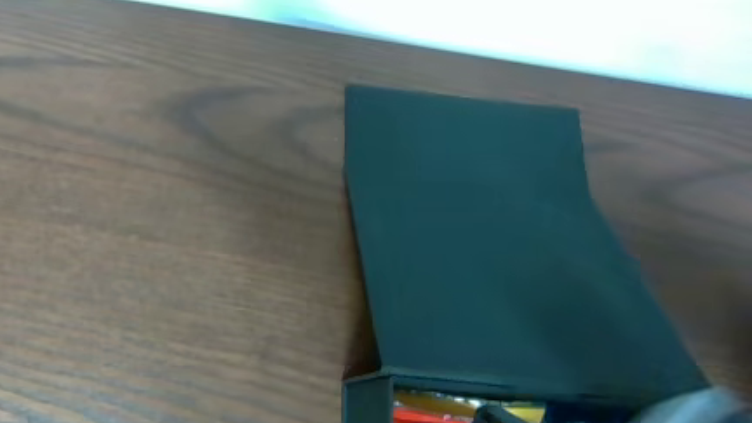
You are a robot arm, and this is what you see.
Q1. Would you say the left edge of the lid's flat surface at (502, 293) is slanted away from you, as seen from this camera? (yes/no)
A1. no

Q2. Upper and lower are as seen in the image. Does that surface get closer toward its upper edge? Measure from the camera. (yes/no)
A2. no

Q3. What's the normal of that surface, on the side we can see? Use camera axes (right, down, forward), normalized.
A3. x=0.29, y=-0.70, z=-0.65

